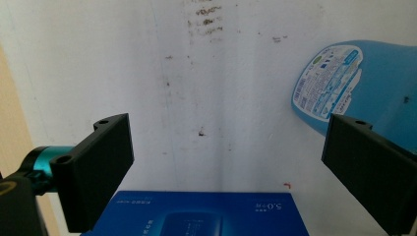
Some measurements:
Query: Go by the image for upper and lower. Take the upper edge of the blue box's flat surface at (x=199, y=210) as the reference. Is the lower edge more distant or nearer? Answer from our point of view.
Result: nearer
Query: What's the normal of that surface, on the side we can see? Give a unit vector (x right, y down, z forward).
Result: [-0.05, -0.97, -0.25]
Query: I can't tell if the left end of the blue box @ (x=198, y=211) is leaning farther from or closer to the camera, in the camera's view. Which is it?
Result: farther
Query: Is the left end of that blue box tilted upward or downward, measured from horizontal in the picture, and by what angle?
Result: 0 degrees
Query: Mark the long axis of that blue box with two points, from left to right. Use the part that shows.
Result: (x=88, y=210) and (x=304, y=212)
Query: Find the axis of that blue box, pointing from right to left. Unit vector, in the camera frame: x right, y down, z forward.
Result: [-1.00, 0.03, 0.08]
